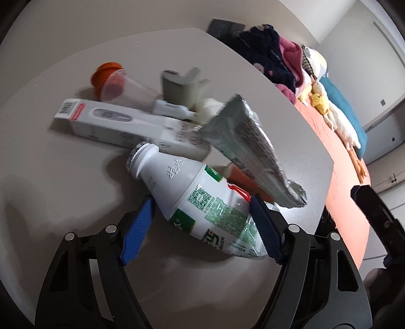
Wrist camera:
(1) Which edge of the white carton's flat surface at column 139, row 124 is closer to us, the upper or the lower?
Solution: lower
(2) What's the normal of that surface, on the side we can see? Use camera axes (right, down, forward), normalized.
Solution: [0.30, -0.37, -0.88]
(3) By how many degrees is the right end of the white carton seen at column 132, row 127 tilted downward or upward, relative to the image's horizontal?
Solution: down by 13°
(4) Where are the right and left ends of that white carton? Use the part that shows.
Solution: column 210, row 146 and column 55, row 111
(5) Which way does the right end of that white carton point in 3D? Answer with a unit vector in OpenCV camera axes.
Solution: [0.95, 0.23, 0.21]
